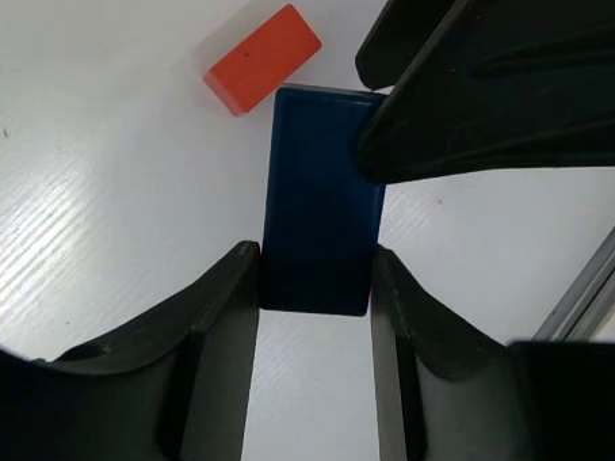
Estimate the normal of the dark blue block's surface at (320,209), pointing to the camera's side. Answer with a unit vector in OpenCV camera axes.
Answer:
(-0.02, 0.33, -0.94)
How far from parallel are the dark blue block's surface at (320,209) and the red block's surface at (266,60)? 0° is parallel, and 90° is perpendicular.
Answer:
23°
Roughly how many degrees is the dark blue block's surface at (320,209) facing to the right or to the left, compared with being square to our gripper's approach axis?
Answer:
Right by 3°
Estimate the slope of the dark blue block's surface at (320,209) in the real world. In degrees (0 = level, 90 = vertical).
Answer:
24°
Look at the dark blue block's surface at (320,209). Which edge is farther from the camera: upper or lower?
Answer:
Lower
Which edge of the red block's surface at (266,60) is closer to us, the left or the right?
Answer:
Left
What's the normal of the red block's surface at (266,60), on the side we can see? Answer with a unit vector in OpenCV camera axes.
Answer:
(0.32, 0.12, -0.94)
